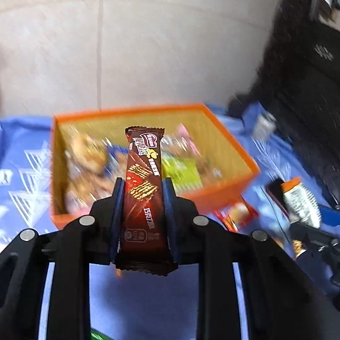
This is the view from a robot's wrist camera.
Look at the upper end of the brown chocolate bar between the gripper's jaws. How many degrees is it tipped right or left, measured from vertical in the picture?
0°.

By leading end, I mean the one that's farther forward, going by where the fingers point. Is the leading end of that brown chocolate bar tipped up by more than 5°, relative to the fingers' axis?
Yes.

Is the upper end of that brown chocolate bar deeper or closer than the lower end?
Deeper.

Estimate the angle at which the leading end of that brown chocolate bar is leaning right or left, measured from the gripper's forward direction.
1° right.

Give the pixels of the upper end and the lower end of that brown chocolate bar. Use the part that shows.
(143, 126) and (144, 275)

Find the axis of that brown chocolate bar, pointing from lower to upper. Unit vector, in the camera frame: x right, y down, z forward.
[-0.11, -0.69, 0.72]

